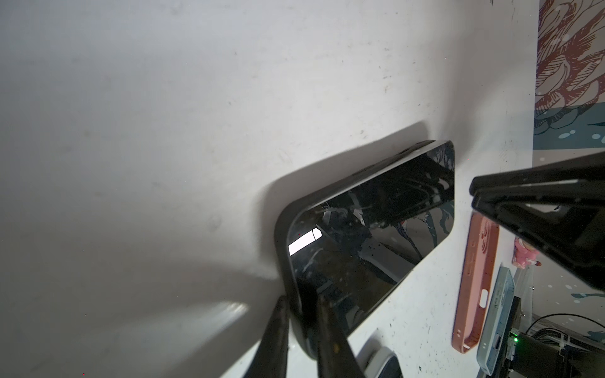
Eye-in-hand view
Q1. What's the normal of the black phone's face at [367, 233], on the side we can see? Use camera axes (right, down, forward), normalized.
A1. [0.50, 0.09, -0.86]

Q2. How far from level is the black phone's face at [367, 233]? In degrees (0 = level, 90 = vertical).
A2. 7 degrees

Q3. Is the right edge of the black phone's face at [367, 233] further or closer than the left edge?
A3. Further

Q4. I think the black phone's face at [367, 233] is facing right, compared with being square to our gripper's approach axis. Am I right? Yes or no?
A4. Yes

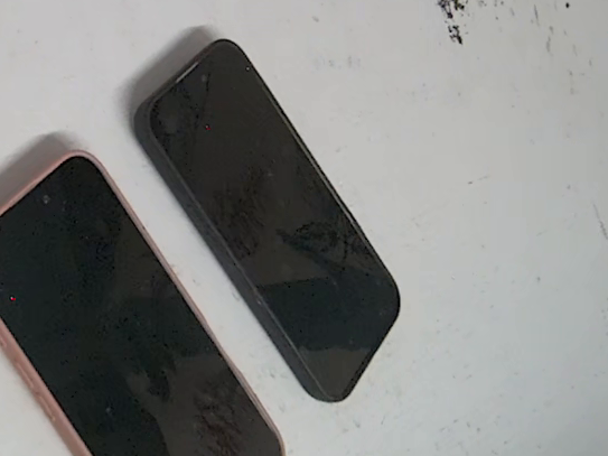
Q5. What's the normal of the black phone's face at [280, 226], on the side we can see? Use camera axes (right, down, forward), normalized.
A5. [0.69, -0.17, -0.70]

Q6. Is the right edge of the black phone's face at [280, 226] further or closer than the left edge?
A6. Further

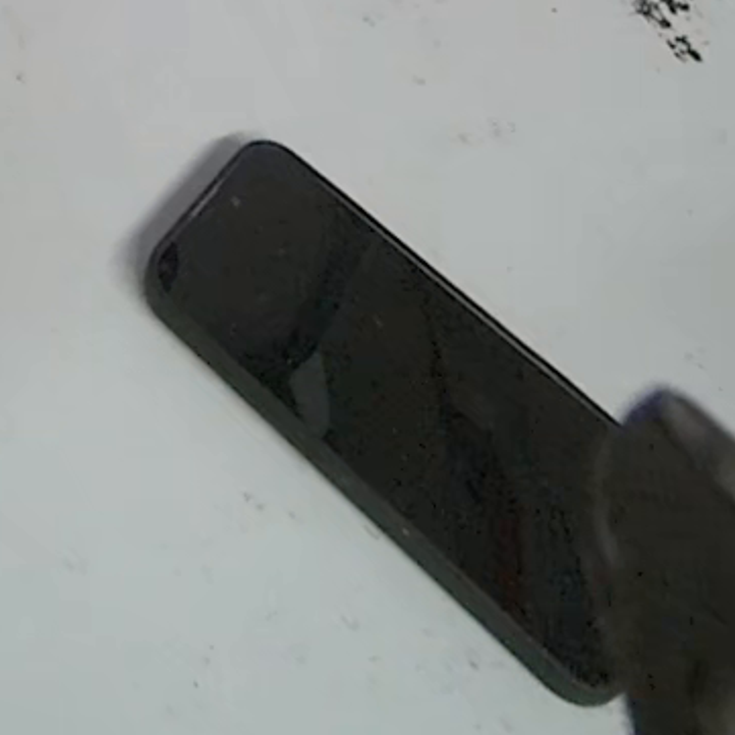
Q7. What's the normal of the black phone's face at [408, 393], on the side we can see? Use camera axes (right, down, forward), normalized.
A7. [0.35, -0.48, -0.80]

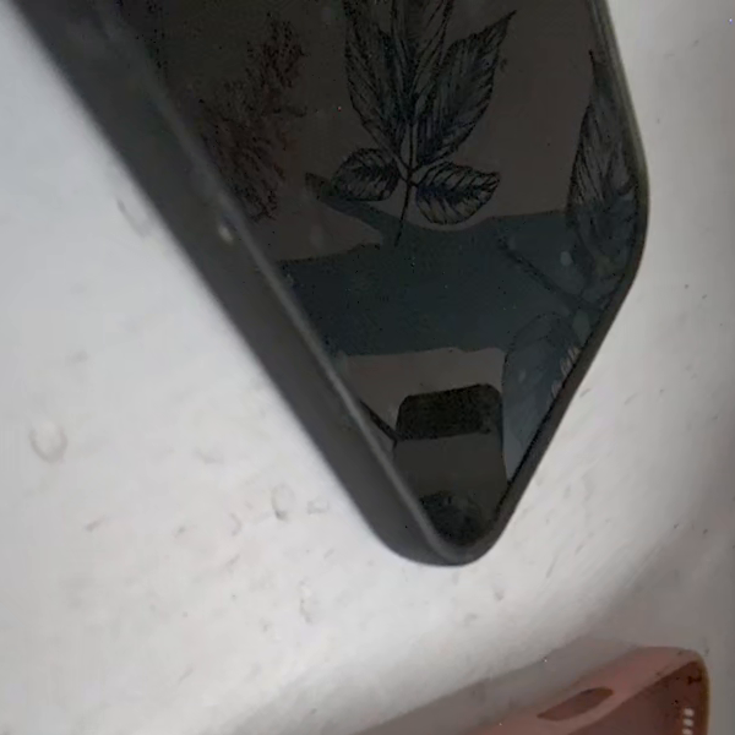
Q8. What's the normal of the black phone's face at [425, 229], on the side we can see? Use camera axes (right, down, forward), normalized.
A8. [0.74, -0.09, -0.67]

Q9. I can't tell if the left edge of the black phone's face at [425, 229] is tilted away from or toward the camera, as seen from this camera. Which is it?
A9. Toward

